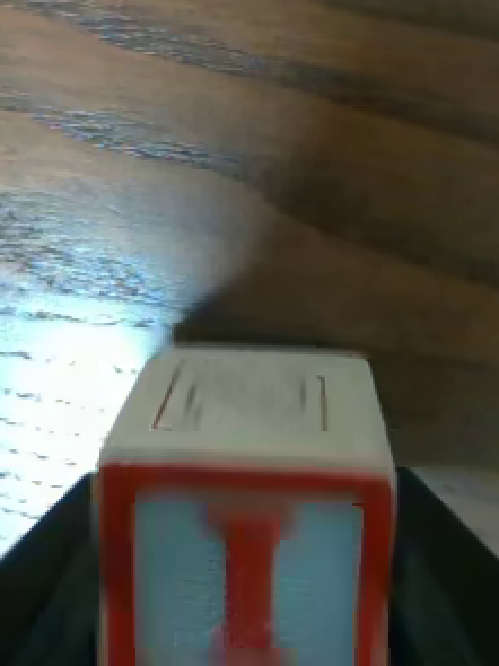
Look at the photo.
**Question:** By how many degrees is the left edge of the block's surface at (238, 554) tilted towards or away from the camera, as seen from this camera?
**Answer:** away from the camera by 4°

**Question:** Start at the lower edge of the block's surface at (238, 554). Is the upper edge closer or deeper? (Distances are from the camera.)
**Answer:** closer

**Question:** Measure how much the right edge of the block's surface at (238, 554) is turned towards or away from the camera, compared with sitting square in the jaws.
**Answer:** towards the camera by 3°

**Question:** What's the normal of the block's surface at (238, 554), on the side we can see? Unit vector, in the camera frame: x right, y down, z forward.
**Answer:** [-0.04, 0.27, -0.96]

